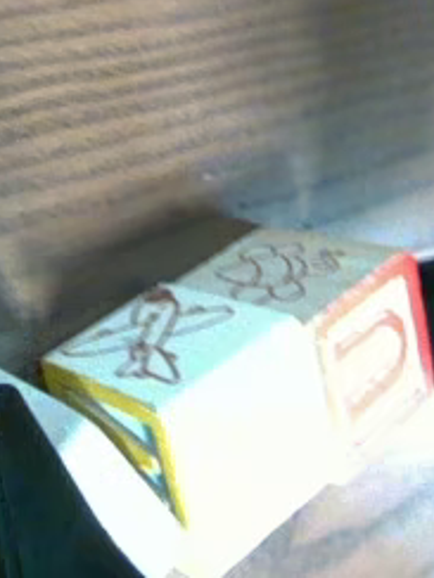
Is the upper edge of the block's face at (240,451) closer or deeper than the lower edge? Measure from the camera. Closer.
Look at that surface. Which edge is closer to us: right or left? Left.
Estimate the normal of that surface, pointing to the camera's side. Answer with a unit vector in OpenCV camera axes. [0.71, 0.21, -0.67]
